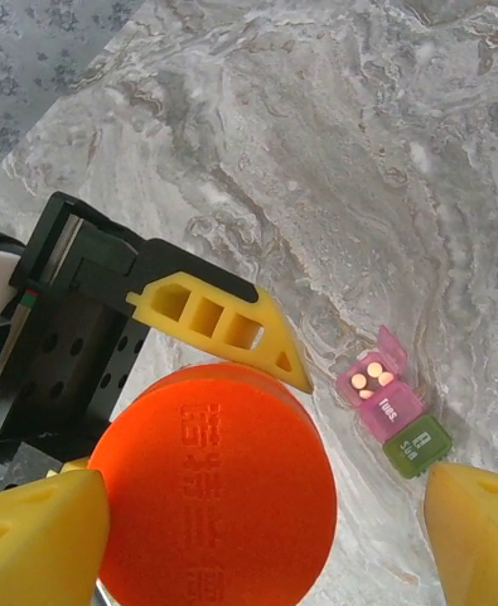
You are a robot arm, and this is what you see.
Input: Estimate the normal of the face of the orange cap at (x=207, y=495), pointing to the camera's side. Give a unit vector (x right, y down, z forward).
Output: [-0.01, -0.05, -1.00]
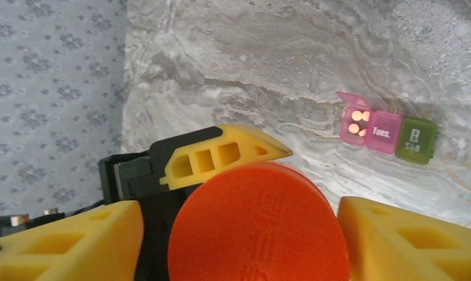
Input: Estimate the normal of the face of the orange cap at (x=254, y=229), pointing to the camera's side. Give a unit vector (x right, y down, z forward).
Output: [-0.22, -0.01, -0.98]
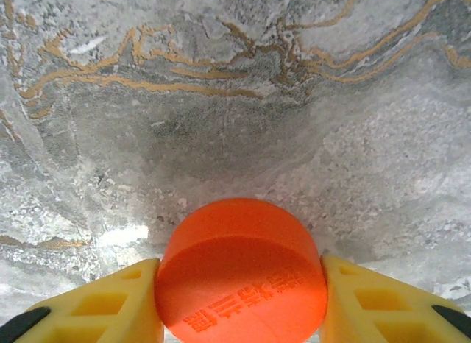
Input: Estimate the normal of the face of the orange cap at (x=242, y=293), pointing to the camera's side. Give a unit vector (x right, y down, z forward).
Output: [-0.01, 0.40, -0.92]
